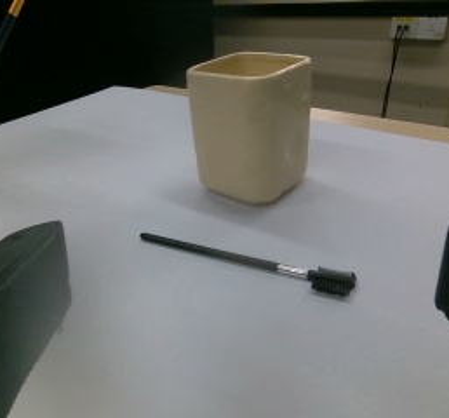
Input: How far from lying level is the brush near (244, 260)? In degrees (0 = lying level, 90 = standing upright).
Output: 0°
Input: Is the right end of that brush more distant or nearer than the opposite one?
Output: nearer
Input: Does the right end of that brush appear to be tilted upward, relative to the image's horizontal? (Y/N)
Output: N
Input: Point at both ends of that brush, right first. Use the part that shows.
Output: (355, 286) and (140, 235)
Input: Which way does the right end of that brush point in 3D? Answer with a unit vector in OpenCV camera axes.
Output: [0.90, 0.17, -0.39]
